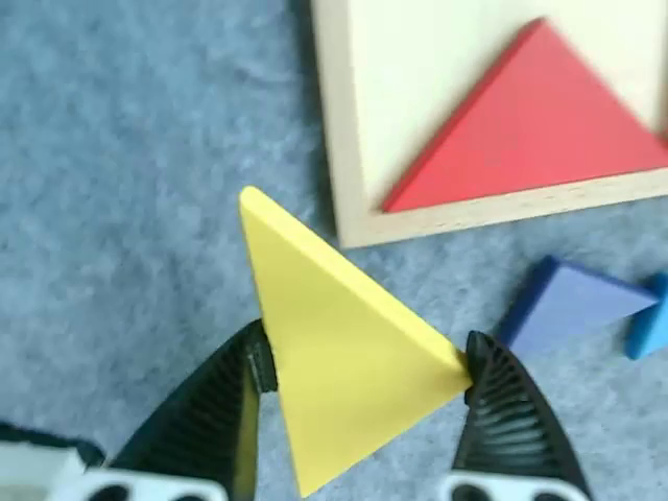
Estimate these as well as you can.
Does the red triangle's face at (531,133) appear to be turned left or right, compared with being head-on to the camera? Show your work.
Normal (right, down, forward): [0.08, 0.33, -0.94]
Result: right
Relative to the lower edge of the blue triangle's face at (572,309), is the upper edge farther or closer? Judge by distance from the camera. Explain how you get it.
Normal (right, down, forward): [0.11, 0.34, -0.94]
Result: closer
